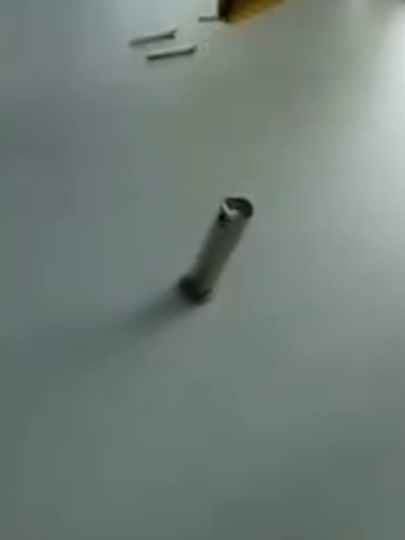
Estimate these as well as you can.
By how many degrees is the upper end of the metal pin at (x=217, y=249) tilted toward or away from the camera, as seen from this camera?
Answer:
51° toward
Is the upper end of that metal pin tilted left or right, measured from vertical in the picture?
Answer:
right
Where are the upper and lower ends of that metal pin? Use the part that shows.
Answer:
(x=243, y=197) and (x=190, y=299)
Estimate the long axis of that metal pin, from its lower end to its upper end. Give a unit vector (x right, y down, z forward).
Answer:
x=0.27, y=-0.54, z=-0.79
